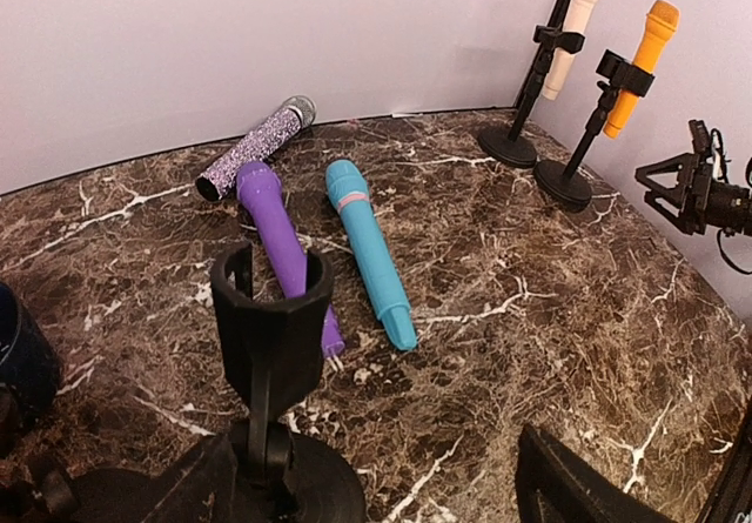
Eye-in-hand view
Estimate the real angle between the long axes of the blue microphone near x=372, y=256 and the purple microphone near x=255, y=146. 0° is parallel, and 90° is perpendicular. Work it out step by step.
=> Ends: upper x=337, y=160; lower x=407, y=351
Axis, lower to upper (right, down, forward): (-0.30, -0.80, 0.52)
Other ends: right x=312, y=102; left x=199, y=192
Other axis, left to right: (0.36, -0.65, 0.67)
Result: 40°
